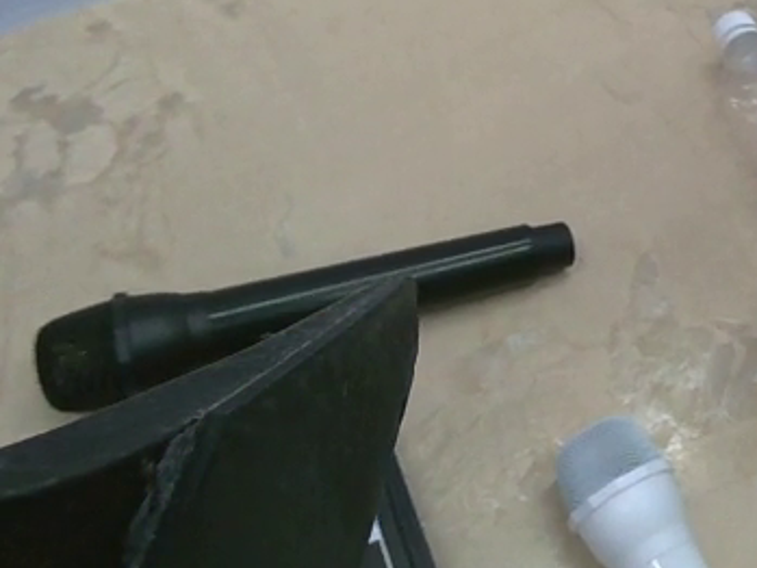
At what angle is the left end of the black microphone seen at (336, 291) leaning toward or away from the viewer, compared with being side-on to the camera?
6 degrees toward the viewer
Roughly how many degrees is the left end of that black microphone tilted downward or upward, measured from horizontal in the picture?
13 degrees downward
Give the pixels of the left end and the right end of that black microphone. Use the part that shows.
(36, 363) and (572, 235)
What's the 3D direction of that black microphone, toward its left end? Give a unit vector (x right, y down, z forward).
x=-0.96, y=0.22, z=-0.15
